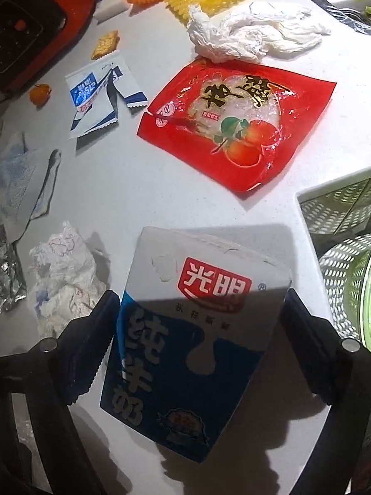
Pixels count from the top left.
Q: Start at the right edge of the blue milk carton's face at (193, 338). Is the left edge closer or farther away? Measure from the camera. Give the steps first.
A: Normal (right, down, forward): (-0.38, -0.01, -0.92)
Result: farther away
